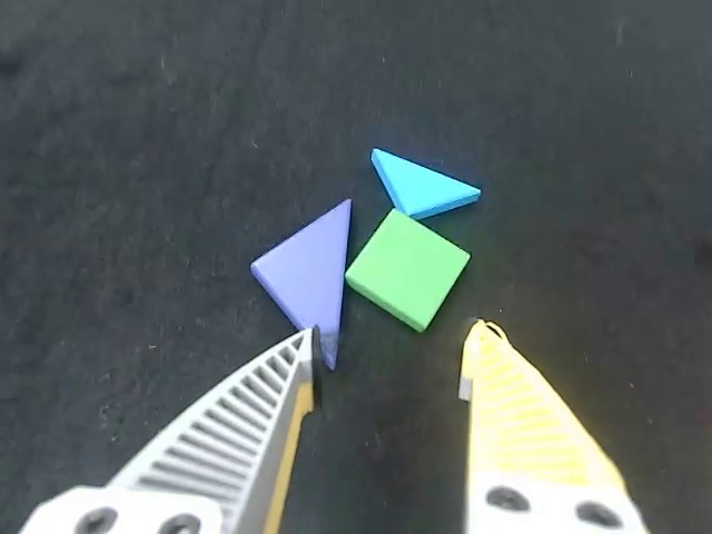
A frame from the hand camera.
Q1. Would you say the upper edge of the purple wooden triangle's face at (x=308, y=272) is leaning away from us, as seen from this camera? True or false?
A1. true

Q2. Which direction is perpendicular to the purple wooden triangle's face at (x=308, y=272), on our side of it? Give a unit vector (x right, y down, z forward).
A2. [0.11, -0.37, -0.92]

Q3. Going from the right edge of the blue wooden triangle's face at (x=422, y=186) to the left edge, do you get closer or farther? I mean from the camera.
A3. closer

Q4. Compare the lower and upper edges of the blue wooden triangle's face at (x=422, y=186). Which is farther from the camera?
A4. the upper edge

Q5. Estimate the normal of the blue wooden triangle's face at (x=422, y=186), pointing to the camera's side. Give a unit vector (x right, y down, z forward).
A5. [0.09, -0.38, -0.92]

